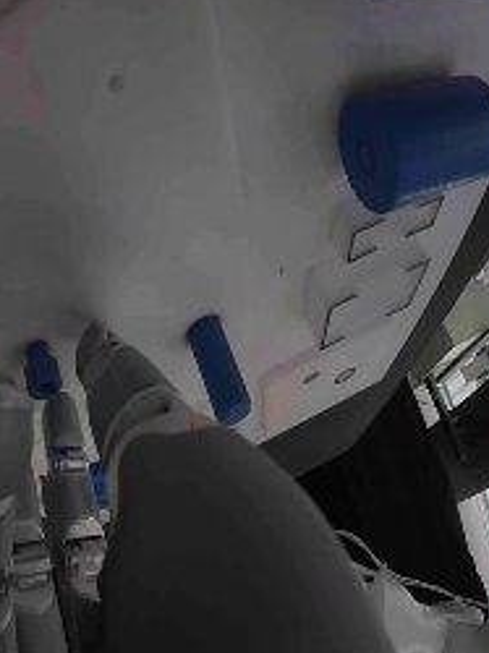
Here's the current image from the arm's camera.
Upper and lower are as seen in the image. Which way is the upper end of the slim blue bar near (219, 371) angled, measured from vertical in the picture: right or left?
Left.
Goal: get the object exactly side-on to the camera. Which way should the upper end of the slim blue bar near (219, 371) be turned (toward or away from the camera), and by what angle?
Turn it toward the camera by 22°.
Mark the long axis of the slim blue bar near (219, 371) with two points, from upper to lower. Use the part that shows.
(200, 320) and (238, 421)
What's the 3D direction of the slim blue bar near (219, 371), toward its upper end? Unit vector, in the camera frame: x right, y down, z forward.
(-0.42, -0.80, 0.42)
